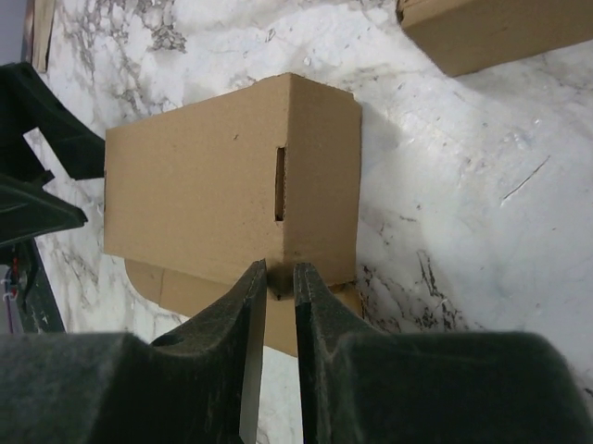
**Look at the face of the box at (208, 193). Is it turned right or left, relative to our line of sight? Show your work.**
Normal (right, down, forward): x=-0.66, y=-0.01, z=-0.76
Result: Left.

